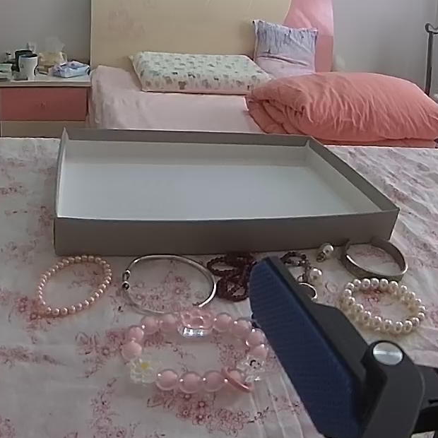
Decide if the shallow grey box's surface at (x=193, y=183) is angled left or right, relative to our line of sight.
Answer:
Right.
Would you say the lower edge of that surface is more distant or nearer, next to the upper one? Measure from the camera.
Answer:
Nearer.
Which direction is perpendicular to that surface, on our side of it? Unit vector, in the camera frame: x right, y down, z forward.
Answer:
(0.18, -0.84, -0.52)
